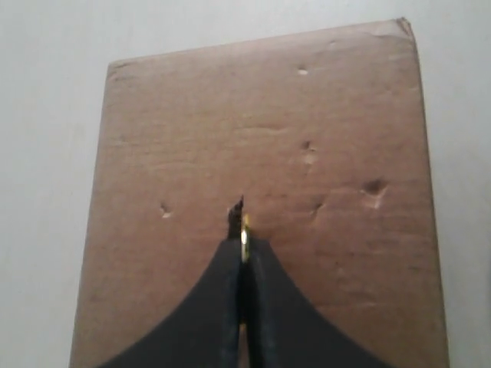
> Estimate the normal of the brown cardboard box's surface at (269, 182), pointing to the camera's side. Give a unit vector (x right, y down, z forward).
x=-0.32, y=-0.19, z=-0.93
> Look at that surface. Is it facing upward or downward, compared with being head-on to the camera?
upward
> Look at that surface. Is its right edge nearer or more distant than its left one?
nearer
